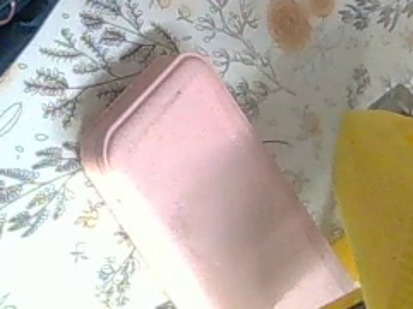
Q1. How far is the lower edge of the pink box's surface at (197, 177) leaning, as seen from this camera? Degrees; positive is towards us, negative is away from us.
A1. 0

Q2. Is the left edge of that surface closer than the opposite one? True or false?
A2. True

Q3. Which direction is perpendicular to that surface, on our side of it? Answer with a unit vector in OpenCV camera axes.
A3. x=0.62, y=-0.03, z=-0.78

